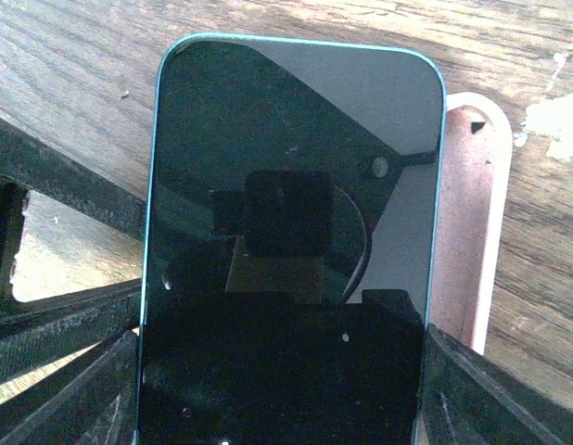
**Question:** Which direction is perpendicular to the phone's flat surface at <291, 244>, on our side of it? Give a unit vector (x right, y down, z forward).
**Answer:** [0.05, -0.02, -1.00]

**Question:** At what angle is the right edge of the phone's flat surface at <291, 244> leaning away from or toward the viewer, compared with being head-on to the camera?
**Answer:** 4 deg away

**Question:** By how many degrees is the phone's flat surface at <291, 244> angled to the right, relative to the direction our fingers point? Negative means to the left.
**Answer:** 2

